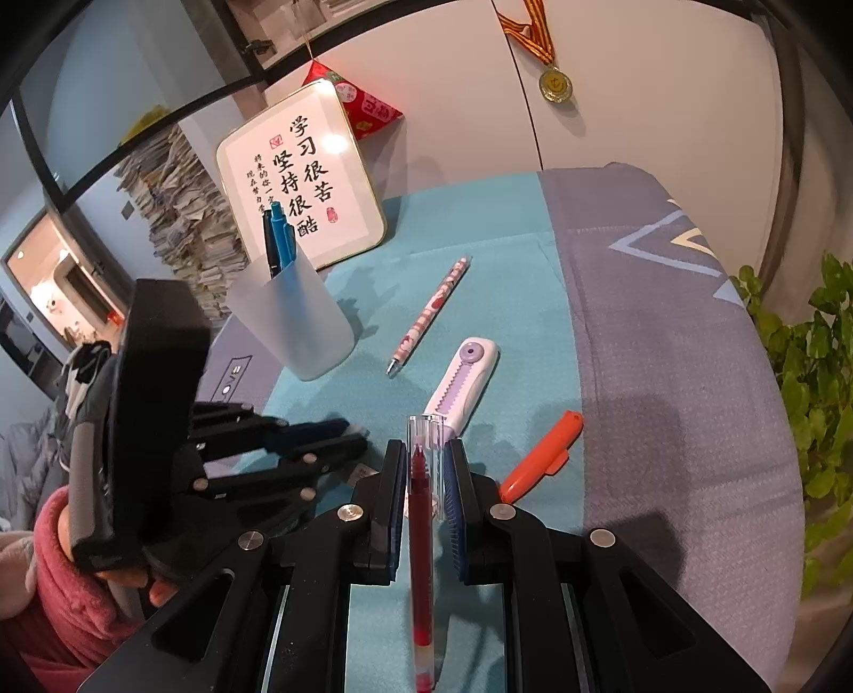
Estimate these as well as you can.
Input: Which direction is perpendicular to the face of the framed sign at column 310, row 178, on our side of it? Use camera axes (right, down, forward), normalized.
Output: (-0.09, 0.38, -0.92)
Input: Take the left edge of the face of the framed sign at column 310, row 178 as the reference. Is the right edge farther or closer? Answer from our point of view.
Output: closer
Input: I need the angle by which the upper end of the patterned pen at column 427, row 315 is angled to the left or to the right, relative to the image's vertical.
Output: right by 34°
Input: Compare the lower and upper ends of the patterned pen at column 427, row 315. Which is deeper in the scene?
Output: upper
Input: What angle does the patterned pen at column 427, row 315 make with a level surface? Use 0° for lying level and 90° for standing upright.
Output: 0°
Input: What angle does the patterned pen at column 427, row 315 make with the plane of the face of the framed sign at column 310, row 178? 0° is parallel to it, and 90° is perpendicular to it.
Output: 49°
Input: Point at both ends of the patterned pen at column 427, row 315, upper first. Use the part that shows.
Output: column 467, row 255 and column 388, row 375
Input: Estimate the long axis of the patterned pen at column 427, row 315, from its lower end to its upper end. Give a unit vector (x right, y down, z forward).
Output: (0.47, -0.75, 0.46)
